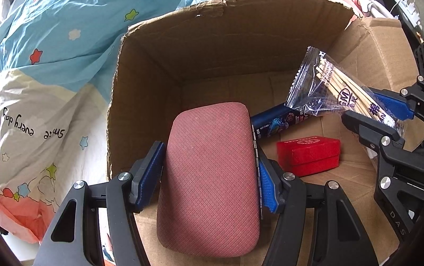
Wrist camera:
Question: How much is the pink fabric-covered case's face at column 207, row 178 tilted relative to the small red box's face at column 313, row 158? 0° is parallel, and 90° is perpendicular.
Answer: 27°.

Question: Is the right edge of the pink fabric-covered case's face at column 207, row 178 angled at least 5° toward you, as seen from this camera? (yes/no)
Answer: Yes.

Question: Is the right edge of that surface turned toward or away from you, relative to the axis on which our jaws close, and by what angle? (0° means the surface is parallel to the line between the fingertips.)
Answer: 19° toward.

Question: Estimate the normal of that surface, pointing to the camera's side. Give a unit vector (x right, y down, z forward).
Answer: [-0.27, -0.34, -0.90]

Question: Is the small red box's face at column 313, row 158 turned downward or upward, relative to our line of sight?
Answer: Down.

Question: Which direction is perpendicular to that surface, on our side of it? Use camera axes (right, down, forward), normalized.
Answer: [-0.12, 0.08, -0.99]

